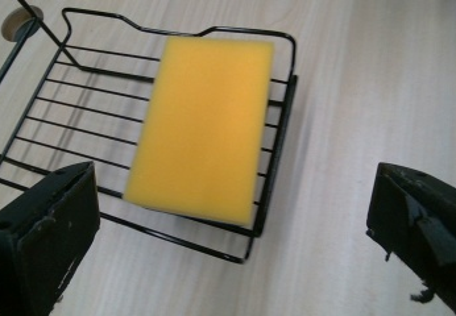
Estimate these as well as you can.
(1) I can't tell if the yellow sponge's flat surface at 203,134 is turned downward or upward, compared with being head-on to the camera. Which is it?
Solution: upward
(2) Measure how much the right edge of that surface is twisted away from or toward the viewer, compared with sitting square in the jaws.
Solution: toward the viewer by 7 degrees
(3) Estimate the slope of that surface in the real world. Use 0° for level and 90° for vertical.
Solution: 2 degrees
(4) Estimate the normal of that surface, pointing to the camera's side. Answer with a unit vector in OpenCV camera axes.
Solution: [-0.06, -0.31, -0.95]
